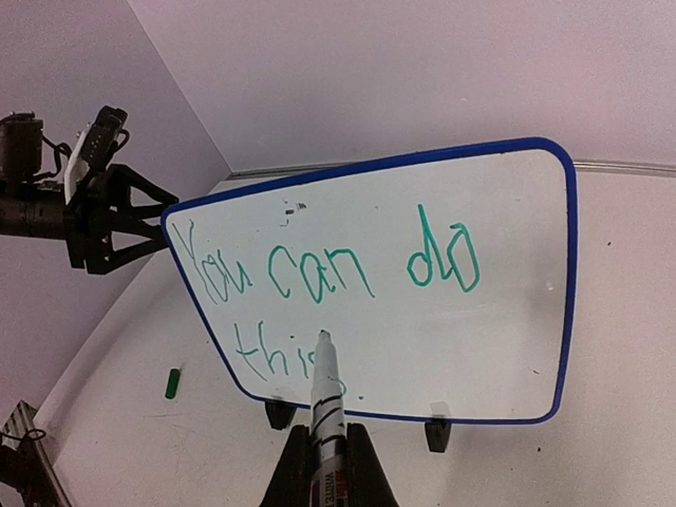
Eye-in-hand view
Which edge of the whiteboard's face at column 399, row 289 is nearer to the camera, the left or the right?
right
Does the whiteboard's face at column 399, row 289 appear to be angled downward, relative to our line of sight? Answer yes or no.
yes
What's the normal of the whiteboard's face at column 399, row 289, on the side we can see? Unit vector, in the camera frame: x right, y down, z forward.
(-0.36, 0.45, -0.82)
